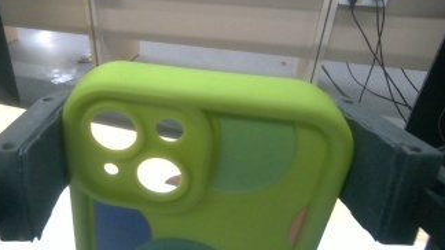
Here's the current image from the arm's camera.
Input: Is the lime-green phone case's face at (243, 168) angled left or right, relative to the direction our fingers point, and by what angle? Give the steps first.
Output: Normal (right, down, forward): x=0.07, y=0.42, z=-0.90
Fingers: x=-0.18, y=-0.43, z=0.89
Result: 6° left.
